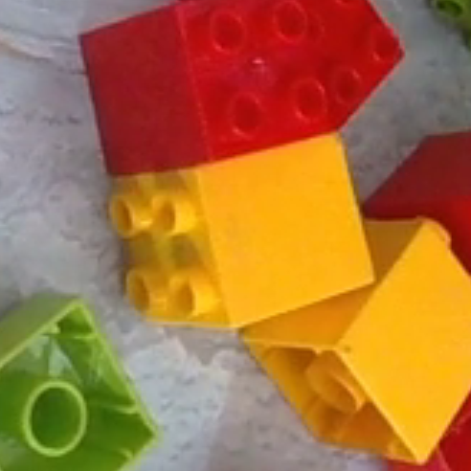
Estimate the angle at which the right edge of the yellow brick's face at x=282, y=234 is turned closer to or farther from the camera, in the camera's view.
38 deg farther from the camera.
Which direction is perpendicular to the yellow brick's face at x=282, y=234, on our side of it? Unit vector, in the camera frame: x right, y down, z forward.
(0.58, 0.01, -0.82)
